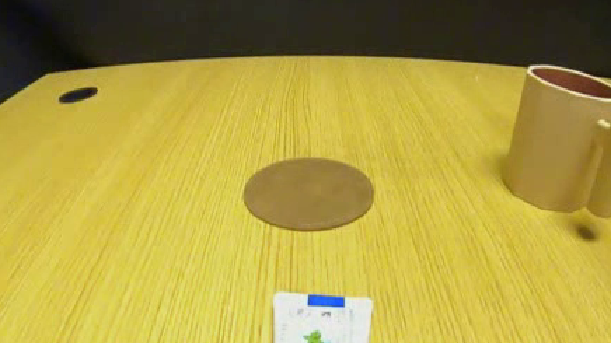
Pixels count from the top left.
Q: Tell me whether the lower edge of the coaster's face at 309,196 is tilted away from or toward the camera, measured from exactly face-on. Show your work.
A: Normal (right, down, forward): (-0.01, -0.84, -0.54)
Result: Toward
